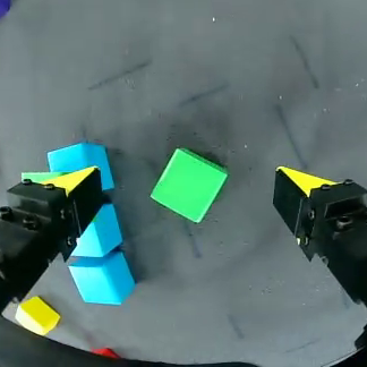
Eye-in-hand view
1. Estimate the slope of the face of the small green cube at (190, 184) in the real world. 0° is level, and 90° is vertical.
1°
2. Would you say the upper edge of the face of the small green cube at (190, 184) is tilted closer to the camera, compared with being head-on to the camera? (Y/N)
Y
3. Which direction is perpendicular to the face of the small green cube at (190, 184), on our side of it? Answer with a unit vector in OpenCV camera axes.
[-0.16, 0.14, -0.98]
